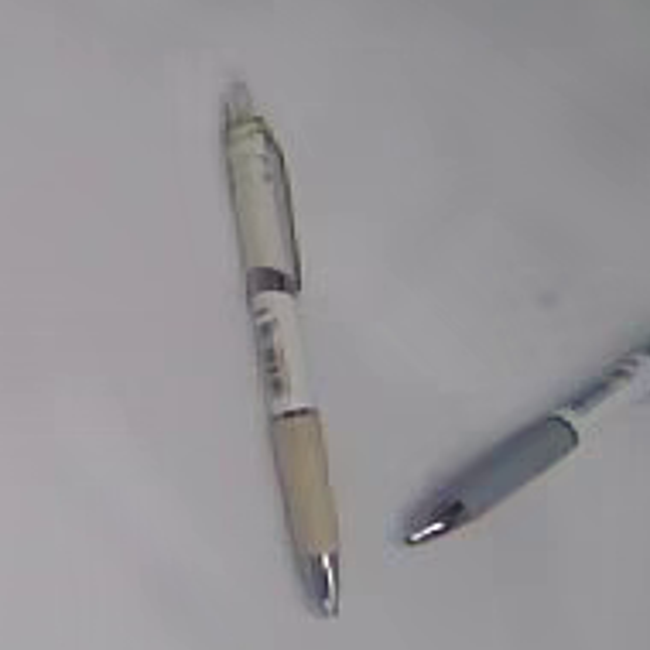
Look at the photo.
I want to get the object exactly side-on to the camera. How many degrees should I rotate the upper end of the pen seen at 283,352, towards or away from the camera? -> turn it towards the camera by 18°
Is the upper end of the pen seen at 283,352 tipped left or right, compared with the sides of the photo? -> left
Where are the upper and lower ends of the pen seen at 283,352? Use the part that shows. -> 242,81 and 324,615
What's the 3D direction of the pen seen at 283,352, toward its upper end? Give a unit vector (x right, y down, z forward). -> (-0.17, -0.94, 0.30)
